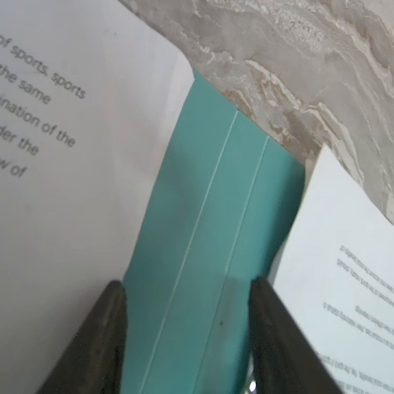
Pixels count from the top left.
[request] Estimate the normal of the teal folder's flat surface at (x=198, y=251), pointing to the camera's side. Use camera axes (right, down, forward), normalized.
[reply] (0.61, 0.03, -0.79)
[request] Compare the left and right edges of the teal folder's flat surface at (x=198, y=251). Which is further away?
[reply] The right edge
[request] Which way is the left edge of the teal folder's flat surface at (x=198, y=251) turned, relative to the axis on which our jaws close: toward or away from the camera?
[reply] Toward the camera
